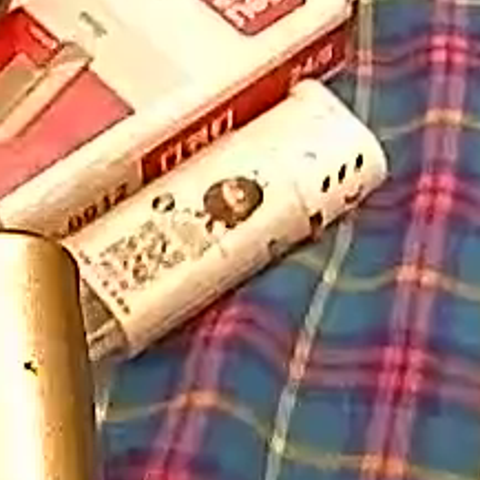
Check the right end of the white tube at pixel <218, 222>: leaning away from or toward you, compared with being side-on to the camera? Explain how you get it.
Ends: right <363, 120>; left <70, 323>
Axis, left to right (right, down, forward): [0.76, -0.53, 0.37]
Result: away from me
